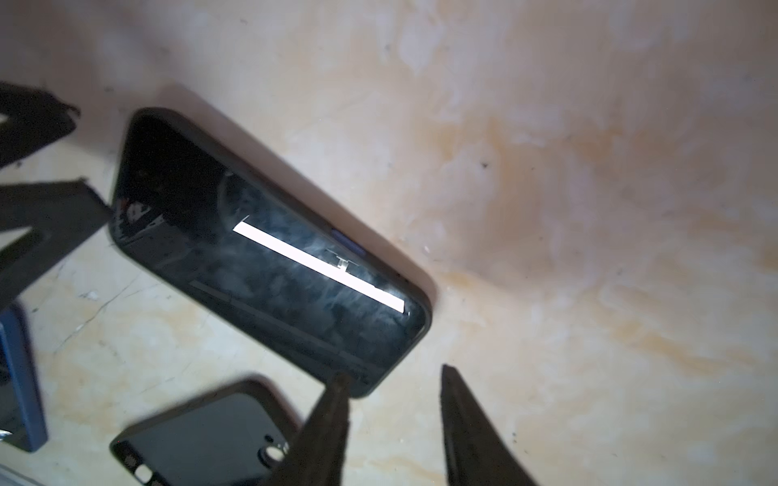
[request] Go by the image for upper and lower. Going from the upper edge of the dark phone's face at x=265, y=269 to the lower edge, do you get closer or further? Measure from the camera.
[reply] further
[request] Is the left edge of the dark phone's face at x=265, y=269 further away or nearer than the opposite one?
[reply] further away
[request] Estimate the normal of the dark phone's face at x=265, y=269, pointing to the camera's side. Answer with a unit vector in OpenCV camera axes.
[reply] [-0.13, 0.36, -0.92]
